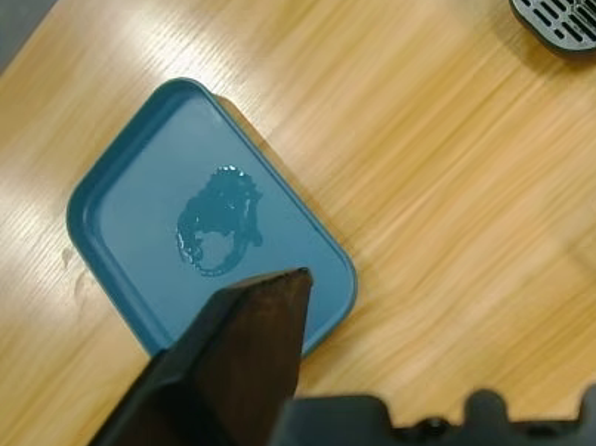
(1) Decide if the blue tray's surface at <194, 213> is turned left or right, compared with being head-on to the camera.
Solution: left
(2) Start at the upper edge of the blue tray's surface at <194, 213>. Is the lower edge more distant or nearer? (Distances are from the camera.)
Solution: nearer
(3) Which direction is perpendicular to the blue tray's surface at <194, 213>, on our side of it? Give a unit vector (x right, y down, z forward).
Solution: [-0.57, -0.15, -0.81]
